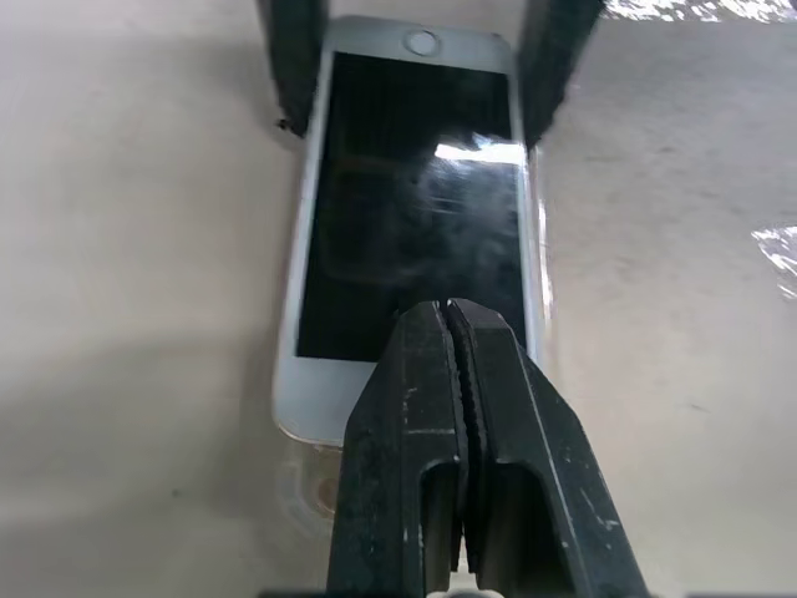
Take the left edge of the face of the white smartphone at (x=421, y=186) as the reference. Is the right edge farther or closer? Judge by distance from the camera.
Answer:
farther
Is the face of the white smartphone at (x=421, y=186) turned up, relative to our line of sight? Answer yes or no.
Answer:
yes
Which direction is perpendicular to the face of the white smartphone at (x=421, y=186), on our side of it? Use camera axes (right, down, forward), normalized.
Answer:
[0.11, -0.38, -0.92]
